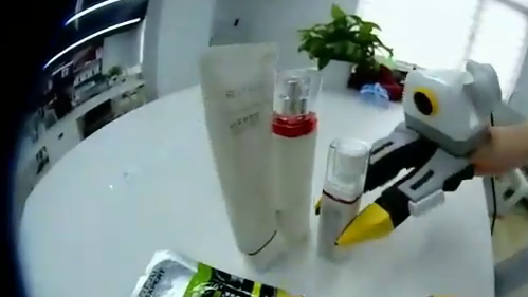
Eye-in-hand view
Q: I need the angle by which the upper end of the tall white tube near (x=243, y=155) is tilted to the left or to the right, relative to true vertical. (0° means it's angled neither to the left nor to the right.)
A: 2 deg left.
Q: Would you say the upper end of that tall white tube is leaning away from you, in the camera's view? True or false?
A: False.
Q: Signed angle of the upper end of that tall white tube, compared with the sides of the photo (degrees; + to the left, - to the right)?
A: 6
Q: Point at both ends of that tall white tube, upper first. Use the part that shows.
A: (x=240, y=42) and (x=265, y=267)
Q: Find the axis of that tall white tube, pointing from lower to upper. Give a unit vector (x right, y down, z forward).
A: [-0.07, -0.90, -0.44]
